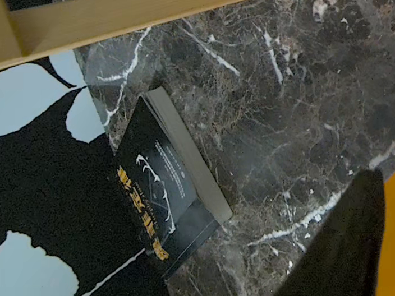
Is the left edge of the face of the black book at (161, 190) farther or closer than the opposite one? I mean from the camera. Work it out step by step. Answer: Normal (right, down, forward): [-0.83, 0.43, -0.34]
Result: Farther.
